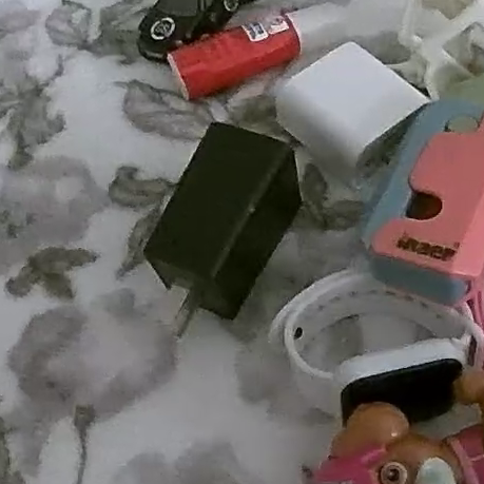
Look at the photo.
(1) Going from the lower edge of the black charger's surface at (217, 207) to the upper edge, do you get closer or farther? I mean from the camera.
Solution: farther
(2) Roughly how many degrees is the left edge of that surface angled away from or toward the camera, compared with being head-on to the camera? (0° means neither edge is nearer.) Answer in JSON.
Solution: {"direction": "away", "degrees": 14}
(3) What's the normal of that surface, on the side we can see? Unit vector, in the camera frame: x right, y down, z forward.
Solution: (-0.18, -0.39, -0.90)
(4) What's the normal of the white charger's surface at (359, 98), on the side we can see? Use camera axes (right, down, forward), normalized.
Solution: (-0.15, -0.46, -0.88)
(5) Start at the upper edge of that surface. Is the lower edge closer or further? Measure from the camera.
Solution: closer
